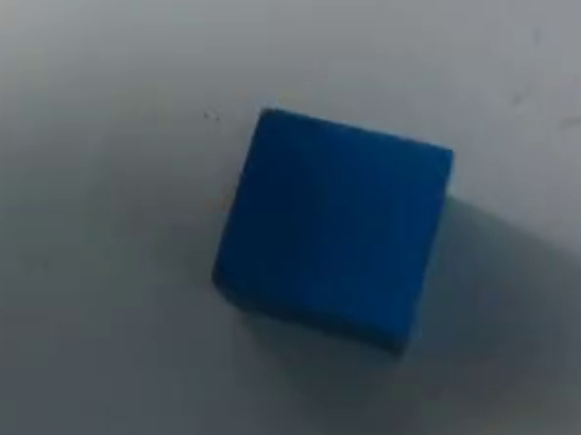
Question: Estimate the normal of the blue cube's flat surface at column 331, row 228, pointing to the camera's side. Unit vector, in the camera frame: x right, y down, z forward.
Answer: (-0.09, -0.24, -0.97)

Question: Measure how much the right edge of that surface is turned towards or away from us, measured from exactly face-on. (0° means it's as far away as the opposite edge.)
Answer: 4 degrees towards

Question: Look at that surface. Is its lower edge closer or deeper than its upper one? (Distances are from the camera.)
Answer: closer

